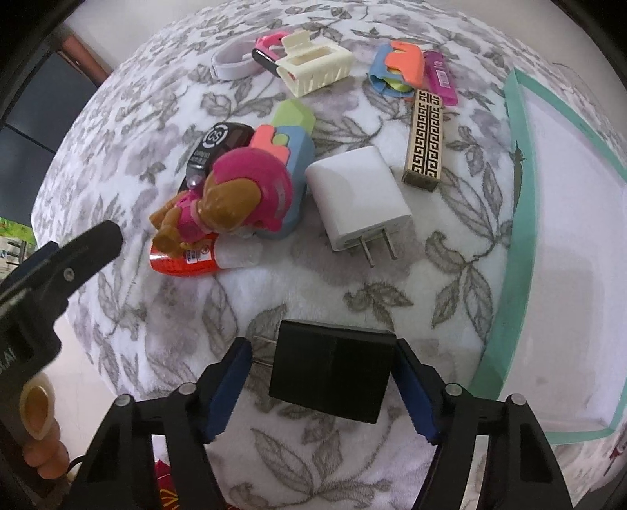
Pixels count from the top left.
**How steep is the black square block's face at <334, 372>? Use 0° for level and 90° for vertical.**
2°

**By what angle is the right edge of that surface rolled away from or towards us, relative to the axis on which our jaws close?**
11° towards us

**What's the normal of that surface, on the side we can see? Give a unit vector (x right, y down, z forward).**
x=-0.21, y=-0.19, z=-0.96

